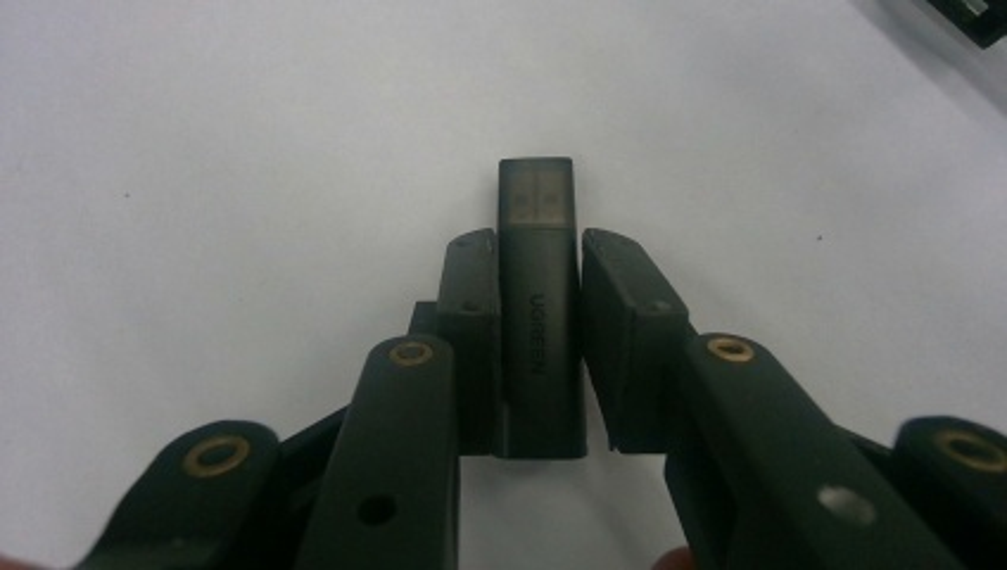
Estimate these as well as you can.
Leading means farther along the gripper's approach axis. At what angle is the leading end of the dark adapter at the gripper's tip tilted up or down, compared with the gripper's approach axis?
58 deg up.

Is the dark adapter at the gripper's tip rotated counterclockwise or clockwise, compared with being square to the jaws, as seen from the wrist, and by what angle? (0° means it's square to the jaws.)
1 deg counterclockwise.

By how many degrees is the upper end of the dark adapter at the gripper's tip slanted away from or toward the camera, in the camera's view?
13 deg away.

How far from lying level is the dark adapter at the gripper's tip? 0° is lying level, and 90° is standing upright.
4 deg.

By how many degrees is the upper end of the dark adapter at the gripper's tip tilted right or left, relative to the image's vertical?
2 deg left.

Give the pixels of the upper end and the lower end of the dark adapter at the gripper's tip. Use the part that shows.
(535,158) and (546,457)

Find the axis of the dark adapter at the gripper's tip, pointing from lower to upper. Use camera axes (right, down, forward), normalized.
(-0.02, -0.97, 0.25)

